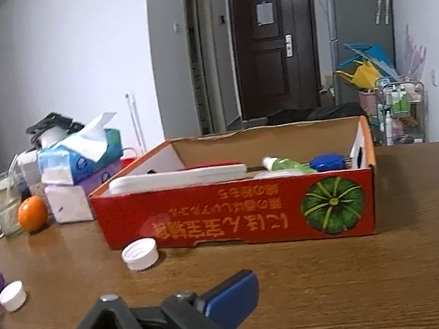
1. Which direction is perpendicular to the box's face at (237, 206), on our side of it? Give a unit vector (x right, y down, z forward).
x=-0.32, y=0.39, z=-0.86
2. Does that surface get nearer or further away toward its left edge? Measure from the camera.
further away
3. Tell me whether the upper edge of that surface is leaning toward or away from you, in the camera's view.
toward
